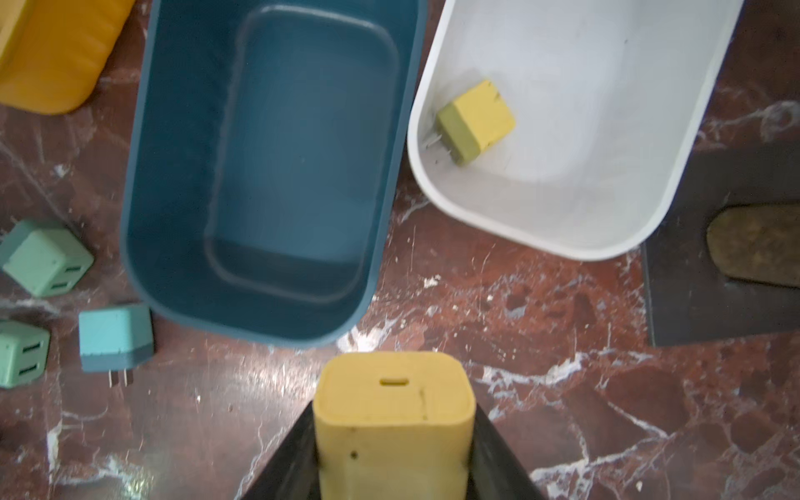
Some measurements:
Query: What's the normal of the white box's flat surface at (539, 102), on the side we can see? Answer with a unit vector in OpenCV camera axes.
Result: [0.02, 0.04, -1.00]
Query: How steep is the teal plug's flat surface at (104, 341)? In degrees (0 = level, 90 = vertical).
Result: 4 deg
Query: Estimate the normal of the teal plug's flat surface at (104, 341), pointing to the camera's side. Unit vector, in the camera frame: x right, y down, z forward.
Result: [0.01, -0.01, -1.00]
